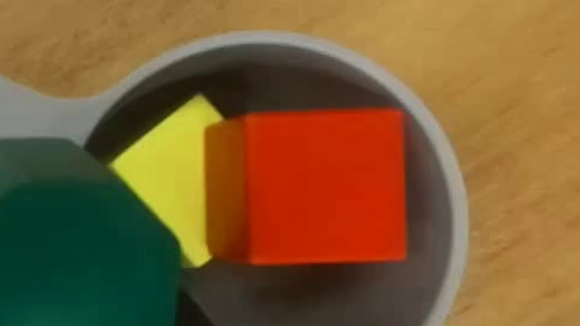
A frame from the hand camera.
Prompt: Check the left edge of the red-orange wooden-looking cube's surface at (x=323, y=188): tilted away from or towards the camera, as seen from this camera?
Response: towards

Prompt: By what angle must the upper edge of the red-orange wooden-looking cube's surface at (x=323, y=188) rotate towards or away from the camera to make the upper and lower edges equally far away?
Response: turn it towards the camera by 1°

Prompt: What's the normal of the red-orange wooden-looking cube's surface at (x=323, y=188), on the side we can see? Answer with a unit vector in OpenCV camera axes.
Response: (0.37, -0.04, -0.93)

